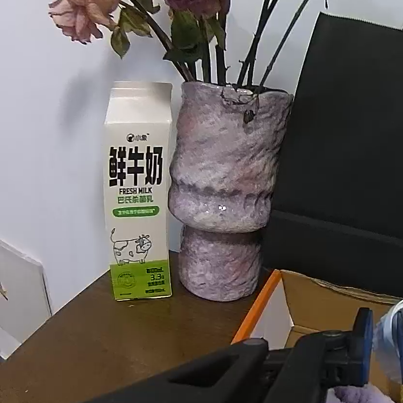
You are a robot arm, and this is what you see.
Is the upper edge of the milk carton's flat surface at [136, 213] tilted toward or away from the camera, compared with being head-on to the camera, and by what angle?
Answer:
20° toward the camera.
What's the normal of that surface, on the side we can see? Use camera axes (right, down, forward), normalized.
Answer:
x=0.17, y=0.32, z=-0.93
